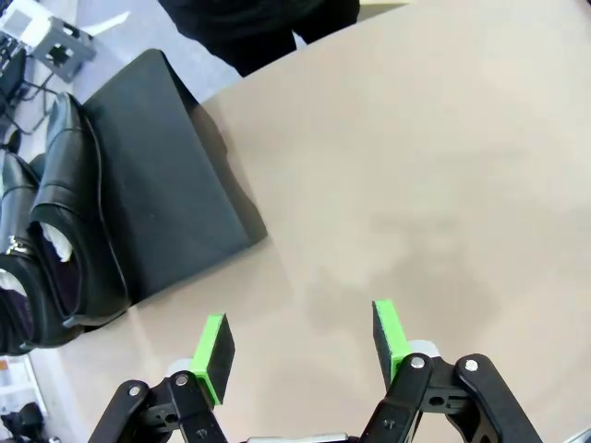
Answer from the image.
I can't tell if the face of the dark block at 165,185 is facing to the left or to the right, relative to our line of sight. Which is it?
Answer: left
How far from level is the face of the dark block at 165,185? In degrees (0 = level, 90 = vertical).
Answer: 15°
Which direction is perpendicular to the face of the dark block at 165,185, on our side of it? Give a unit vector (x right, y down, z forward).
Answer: (-0.17, 0.12, -0.98)
